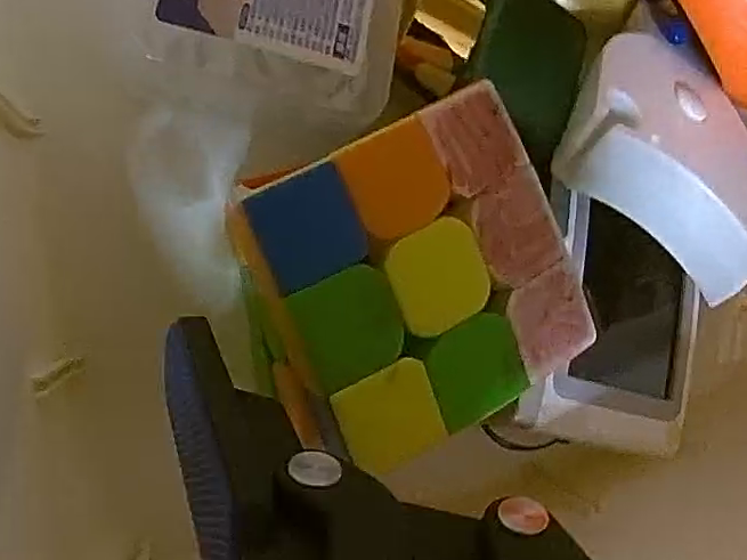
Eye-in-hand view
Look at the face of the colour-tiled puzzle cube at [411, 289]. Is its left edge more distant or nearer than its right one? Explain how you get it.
Normal (right, down, forward): x=0.30, y=-0.03, z=-0.95
Result: Nearer.

